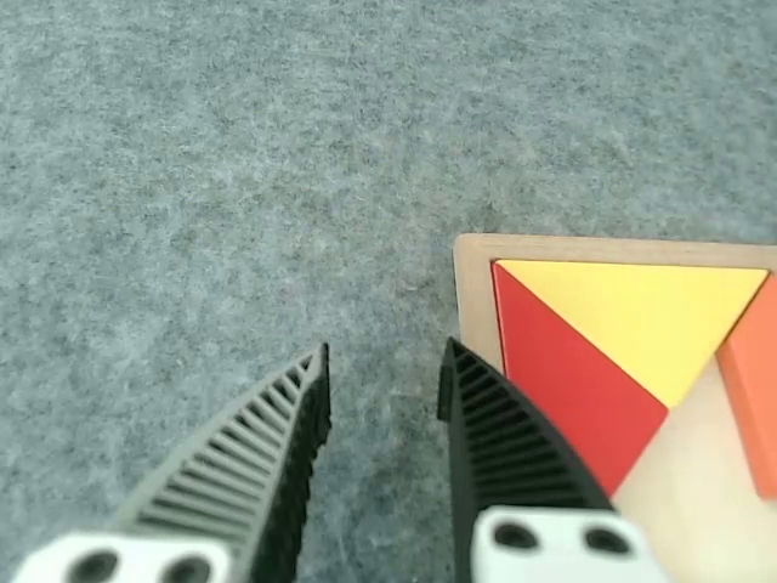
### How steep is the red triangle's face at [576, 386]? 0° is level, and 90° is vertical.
1 degree

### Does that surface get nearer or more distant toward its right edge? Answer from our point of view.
more distant

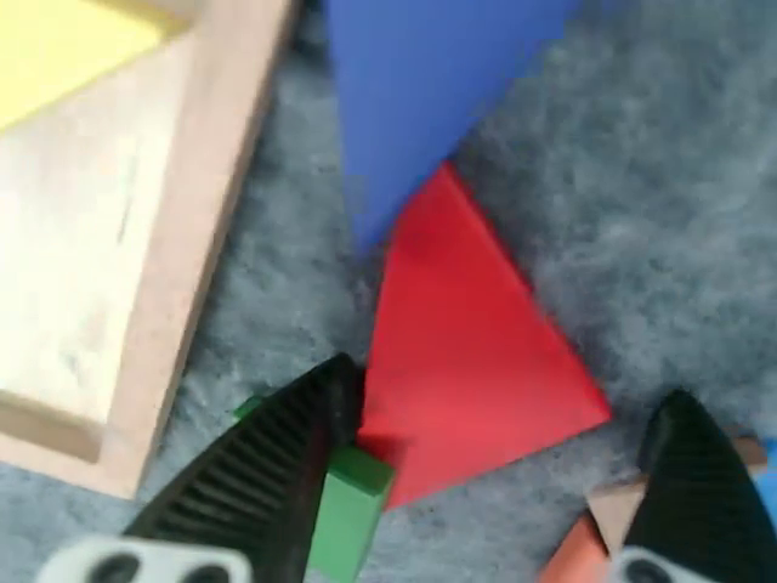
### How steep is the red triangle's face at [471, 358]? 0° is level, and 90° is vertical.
3 degrees

